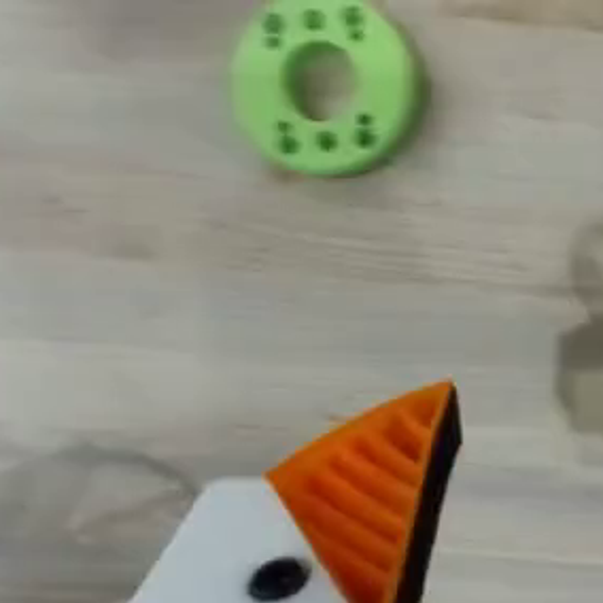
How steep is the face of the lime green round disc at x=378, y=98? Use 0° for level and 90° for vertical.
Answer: 1°
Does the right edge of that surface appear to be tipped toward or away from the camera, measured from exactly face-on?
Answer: Toward the camera
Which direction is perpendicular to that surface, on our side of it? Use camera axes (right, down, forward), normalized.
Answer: [-0.41, 0.02, -0.91]
